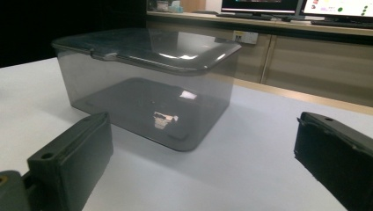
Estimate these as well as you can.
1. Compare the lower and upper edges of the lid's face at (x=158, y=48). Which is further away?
The upper edge.
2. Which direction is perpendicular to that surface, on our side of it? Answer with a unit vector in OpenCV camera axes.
x=0.04, y=-0.87, z=-0.50
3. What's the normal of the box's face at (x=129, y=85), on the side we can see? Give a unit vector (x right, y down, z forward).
x=-0.47, y=0.43, z=-0.77
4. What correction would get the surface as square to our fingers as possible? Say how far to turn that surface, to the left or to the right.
Turn it 29 degrees to the right.
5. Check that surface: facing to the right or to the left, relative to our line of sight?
To the left.
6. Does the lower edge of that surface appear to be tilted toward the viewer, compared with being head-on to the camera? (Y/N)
N
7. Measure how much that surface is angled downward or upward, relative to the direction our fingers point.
11 degrees downward.
